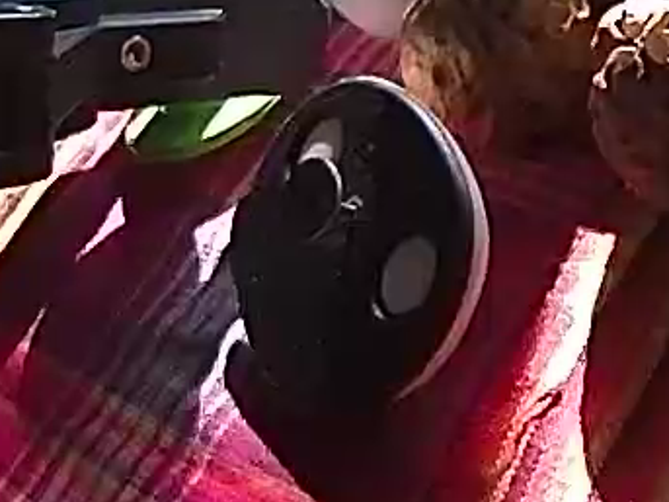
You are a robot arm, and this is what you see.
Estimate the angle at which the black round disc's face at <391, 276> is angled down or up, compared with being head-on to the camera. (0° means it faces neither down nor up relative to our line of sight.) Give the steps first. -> Normal (right, down, forward): (-0.48, -0.02, -0.88)
Result: 0°
